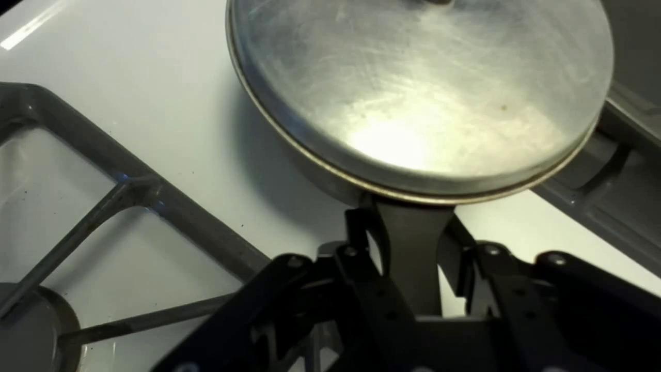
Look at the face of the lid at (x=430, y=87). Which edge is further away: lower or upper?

upper

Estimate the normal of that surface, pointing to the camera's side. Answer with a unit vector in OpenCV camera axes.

[0.06, -0.28, -0.96]

